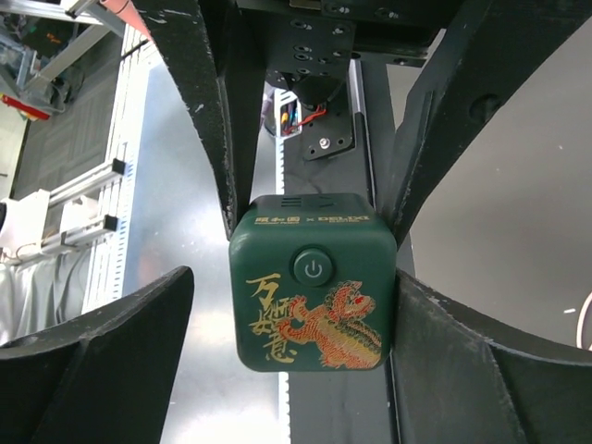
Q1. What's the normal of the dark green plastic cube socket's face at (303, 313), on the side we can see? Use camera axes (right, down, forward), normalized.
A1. x=0.00, y=0.26, z=-0.97

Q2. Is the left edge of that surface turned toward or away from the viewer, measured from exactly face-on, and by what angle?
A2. 1 degree toward.

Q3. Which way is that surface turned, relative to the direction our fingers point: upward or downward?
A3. Up.

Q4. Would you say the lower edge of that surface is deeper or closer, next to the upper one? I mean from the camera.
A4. Deeper.

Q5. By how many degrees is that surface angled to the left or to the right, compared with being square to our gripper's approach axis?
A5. 1 degree left.

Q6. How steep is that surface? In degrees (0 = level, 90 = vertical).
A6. 46 degrees.

